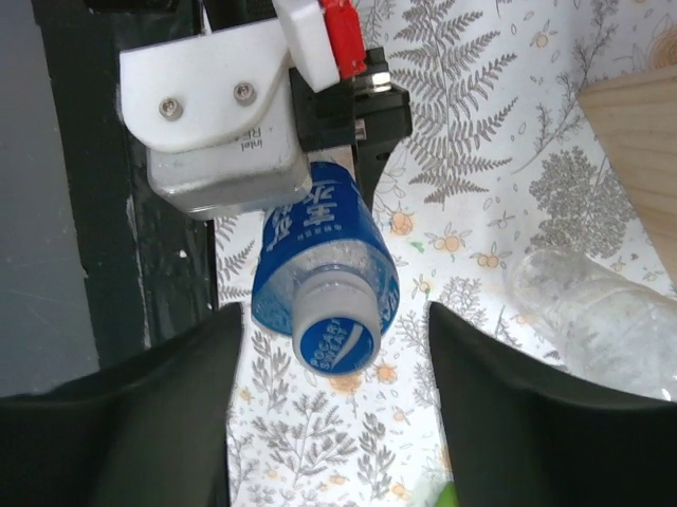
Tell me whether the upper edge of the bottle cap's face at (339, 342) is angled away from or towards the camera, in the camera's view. towards the camera
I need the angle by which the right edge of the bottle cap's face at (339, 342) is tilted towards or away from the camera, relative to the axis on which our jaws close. away from the camera by 5°
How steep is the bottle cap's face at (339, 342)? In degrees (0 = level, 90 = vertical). 17°
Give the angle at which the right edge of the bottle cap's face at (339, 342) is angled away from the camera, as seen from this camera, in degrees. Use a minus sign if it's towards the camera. 7
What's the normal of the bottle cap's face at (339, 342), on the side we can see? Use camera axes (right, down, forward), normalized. (0.09, 0.50, -0.86)
